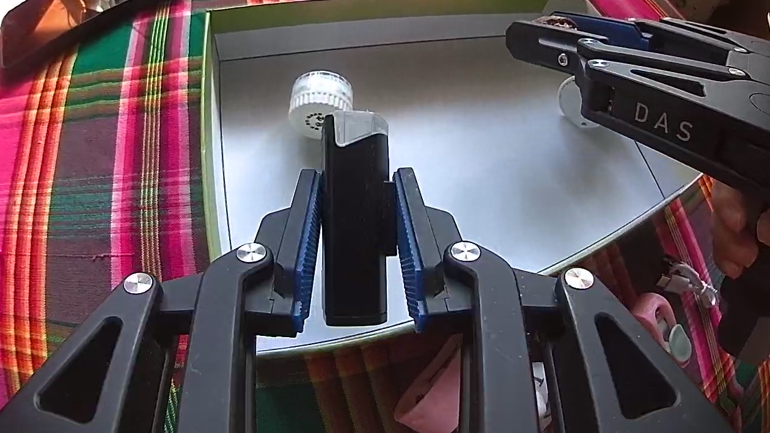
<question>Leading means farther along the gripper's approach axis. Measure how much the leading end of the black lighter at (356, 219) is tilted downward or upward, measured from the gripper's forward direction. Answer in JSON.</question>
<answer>{"direction": "up", "degrees": 41}</answer>
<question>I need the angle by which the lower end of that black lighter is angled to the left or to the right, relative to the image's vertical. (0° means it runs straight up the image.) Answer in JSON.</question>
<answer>{"direction": "right", "degrees": 1}</answer>
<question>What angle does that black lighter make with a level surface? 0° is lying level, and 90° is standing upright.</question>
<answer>6°.</answer>
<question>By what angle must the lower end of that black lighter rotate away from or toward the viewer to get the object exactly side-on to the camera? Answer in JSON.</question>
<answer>{"turn": "away", "degrees": 14}</answer>
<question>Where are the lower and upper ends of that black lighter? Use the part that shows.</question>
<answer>(357, 326) and (355, 111)</answer>
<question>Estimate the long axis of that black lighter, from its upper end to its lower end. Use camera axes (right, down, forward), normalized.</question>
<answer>(0.04, 0.97, -0.23)</answer>
